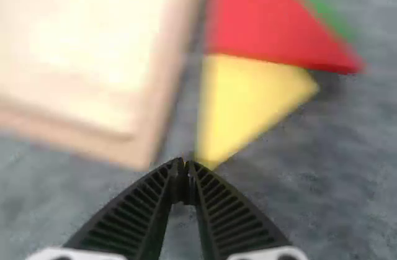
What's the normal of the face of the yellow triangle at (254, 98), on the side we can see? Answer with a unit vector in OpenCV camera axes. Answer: [0.01, -0.17, -0.99]
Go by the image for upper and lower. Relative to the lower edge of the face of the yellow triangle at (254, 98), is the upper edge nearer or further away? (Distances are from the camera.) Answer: further away
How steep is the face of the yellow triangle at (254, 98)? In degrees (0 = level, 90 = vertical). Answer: 3°
